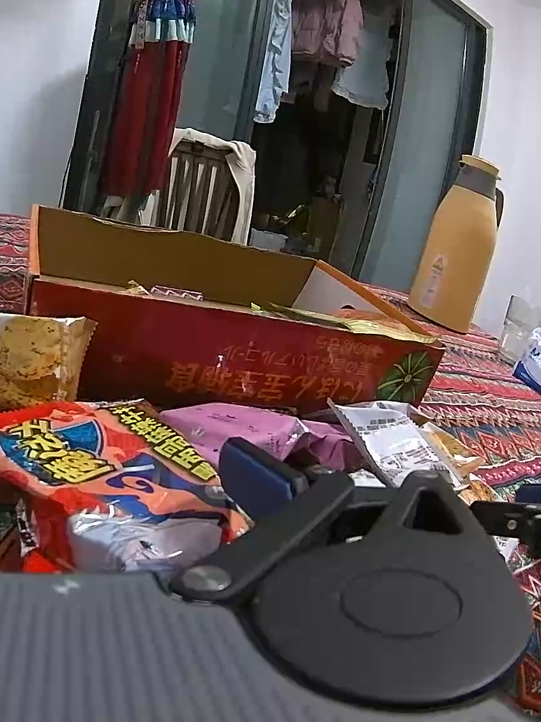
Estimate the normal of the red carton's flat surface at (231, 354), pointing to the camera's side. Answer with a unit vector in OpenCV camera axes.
(0.41, 0.51, -0.76)
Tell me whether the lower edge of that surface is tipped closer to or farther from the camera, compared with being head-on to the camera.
farther
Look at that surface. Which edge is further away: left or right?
the right edge
